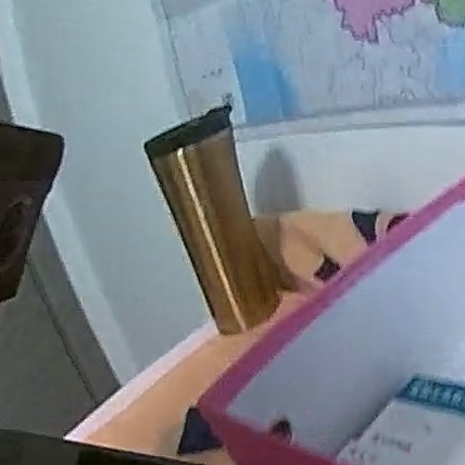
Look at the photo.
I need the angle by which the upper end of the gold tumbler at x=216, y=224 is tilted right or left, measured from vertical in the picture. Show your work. Ends: upper x=182, y=121; lower x=255, y=326
Result: left by 20 deg
